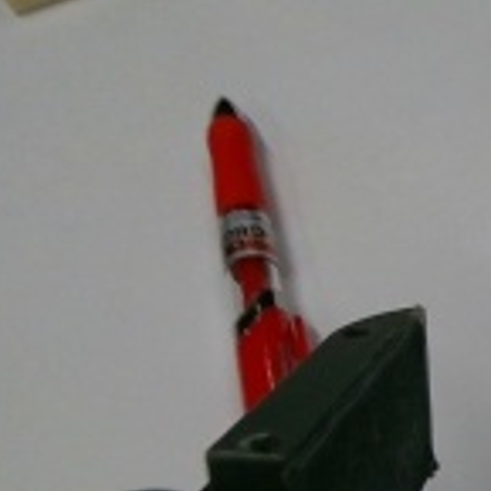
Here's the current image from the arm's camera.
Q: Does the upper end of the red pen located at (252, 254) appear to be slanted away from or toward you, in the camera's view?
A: away
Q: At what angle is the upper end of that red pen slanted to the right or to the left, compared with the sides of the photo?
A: 11° left
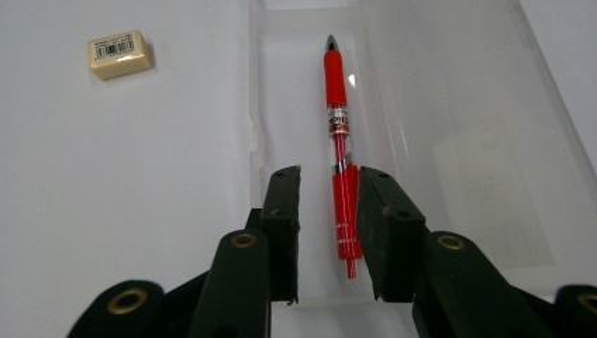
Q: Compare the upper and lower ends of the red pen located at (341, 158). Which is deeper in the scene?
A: upper
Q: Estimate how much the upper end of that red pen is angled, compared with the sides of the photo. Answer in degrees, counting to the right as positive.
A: -5
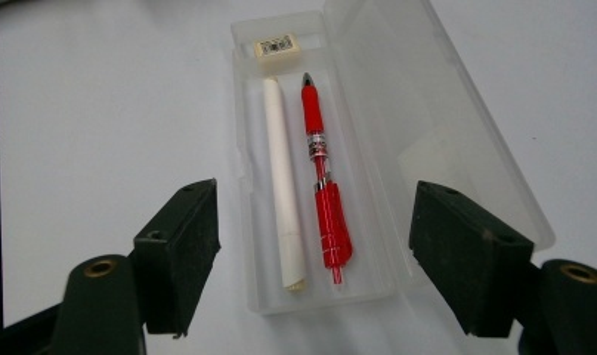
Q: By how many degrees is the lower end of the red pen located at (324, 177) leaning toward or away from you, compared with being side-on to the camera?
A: 28° toward
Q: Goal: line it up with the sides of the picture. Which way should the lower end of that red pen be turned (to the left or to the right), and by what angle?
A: turn it 10° left
